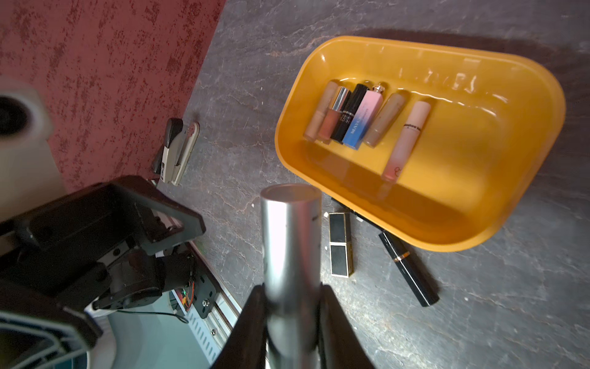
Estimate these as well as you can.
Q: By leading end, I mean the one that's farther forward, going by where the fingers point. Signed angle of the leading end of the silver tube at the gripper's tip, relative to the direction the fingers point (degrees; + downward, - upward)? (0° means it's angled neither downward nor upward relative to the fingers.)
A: -74
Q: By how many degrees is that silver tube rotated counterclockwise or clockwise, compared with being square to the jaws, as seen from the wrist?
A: 0°
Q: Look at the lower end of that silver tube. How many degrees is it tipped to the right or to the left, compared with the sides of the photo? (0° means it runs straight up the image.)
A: 0°
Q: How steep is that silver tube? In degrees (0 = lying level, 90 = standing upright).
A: 16°
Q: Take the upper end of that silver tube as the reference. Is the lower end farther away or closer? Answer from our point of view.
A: farther away
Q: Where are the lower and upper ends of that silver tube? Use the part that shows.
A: (292, 367) and (292, 184)
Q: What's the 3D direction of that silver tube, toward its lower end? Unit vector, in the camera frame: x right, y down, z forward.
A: x=0.00, y=0.98, z=0.20
